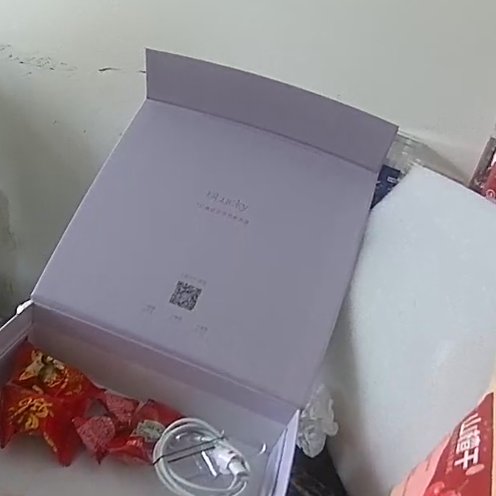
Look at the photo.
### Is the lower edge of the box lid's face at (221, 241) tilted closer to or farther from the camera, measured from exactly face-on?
Closer to the camera.

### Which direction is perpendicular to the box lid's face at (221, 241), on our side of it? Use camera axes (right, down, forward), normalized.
x=0.10, y=-0.45, z=-0.89

